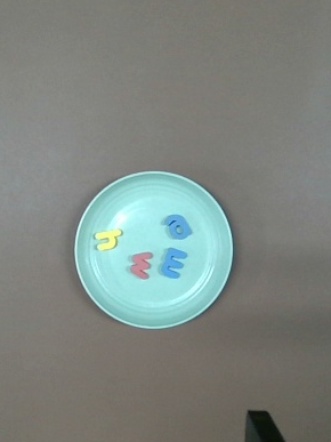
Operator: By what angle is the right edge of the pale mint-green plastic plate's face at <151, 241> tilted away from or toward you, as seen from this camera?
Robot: 0 degrees.
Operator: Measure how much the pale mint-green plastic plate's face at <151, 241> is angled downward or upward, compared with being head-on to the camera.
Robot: 4 degrees down.
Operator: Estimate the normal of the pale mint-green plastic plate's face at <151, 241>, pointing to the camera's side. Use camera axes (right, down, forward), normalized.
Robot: x=0.03, y=0.02, z=-1.00
